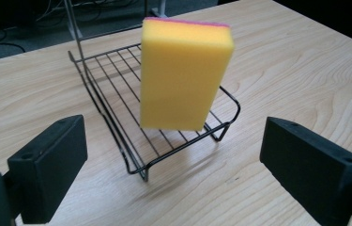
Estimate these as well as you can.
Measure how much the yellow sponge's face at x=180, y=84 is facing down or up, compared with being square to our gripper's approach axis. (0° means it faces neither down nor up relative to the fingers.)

32° down

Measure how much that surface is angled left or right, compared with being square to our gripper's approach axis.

2° left

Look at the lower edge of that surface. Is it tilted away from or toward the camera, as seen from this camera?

away

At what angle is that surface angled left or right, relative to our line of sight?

5° right

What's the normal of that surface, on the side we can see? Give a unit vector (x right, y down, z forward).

x=0.04, y=0.75, z=-0.65

